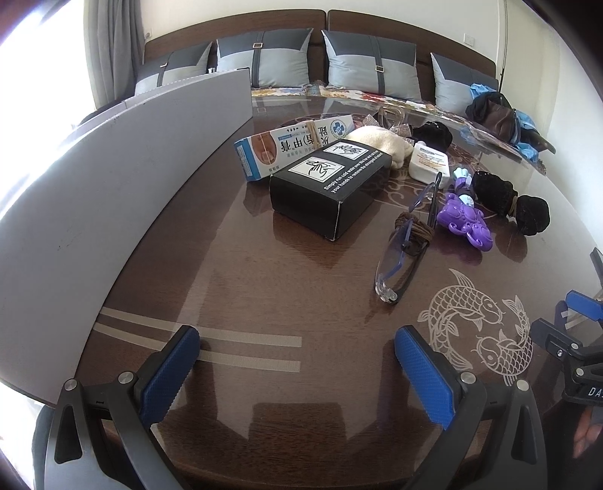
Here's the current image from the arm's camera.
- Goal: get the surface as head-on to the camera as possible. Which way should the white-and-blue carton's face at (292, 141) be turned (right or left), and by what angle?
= Turn it left by 31 degrees
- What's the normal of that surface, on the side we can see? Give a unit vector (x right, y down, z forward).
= [0.53, 0.17, -0.83]
